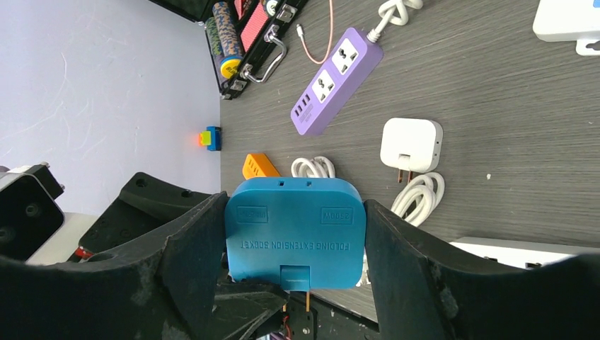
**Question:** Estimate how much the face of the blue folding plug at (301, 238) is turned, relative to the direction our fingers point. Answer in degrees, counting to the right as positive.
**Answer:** -4

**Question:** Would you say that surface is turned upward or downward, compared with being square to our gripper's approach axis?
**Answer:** upward

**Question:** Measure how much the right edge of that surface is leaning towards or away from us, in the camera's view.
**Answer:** towards us by 4°

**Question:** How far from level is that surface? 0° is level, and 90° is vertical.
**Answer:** 48°

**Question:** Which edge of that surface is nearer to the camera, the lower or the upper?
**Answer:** the upper edge

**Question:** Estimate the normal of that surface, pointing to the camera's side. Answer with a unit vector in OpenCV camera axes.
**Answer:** [-0.07, 0.27, -0.96]

